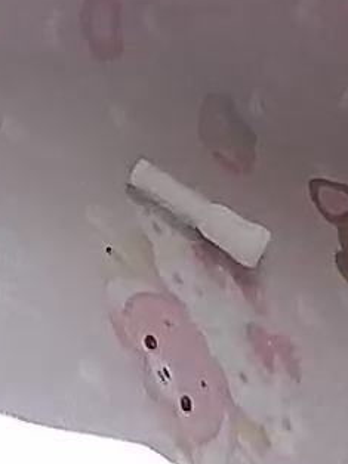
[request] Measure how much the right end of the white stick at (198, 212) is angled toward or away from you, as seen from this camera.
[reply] 9 degrees away
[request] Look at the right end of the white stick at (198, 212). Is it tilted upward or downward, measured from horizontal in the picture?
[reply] down
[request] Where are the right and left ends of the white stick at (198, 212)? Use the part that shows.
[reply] (264, 253) and (131, 171)
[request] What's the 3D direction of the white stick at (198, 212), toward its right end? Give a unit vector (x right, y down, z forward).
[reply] [0.85, 0.51, 0.15]
